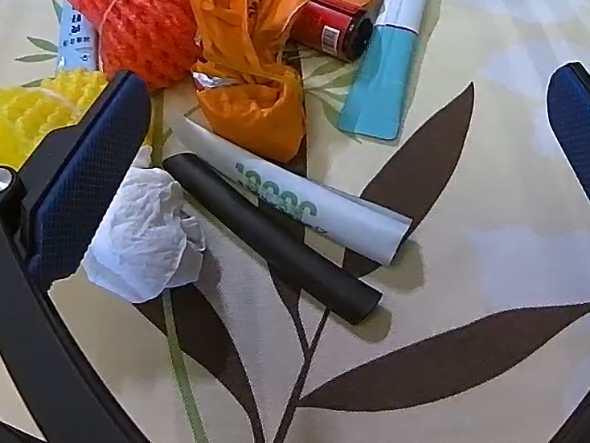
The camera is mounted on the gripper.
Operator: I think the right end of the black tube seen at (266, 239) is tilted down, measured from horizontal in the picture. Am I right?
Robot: yes
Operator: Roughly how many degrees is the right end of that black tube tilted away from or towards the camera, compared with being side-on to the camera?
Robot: 18 deg towards
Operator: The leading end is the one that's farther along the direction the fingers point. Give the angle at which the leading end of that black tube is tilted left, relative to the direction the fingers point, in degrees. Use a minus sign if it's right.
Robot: 54
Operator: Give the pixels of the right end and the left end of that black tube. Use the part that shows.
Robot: (370, 314) and (170, 153)
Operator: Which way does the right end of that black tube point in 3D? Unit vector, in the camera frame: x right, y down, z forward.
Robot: (0.75, 0.60, -0.28)
